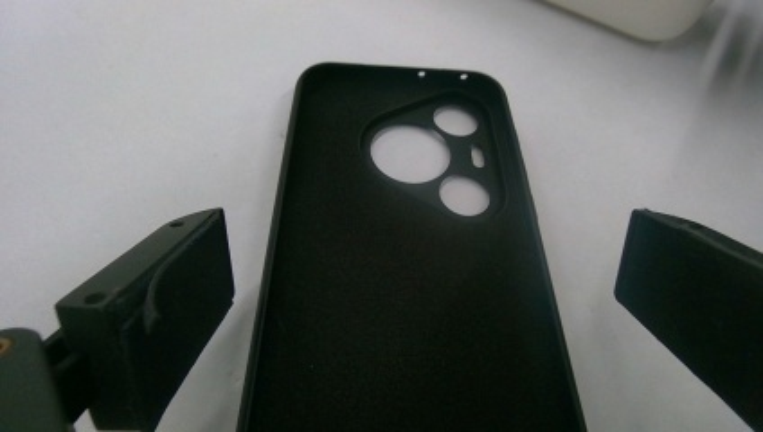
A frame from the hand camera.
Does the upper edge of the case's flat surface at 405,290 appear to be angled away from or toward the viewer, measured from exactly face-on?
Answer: Away.
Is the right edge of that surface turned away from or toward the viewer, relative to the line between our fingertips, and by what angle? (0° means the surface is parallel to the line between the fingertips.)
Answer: 5° away.
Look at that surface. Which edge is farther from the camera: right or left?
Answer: Right.
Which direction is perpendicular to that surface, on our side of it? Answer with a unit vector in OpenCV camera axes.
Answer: [0.09, -0.54, -0.84]
